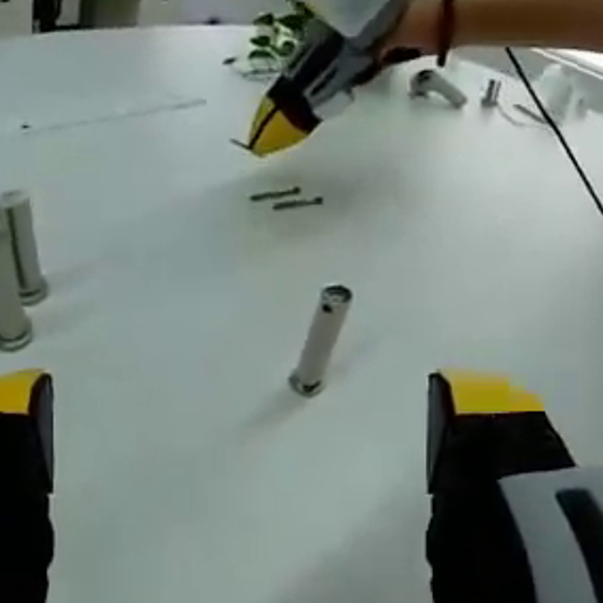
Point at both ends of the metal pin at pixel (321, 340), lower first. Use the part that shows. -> (301, 395) and (339, 285)
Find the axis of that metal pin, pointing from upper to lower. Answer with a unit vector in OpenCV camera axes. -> x=-0.19, y=0.74, z=0.64
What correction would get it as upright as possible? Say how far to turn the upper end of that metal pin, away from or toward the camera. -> 0 degrees.
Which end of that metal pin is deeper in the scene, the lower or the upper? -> Lower.
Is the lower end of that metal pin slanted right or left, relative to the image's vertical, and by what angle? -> Left by 19 degrees.
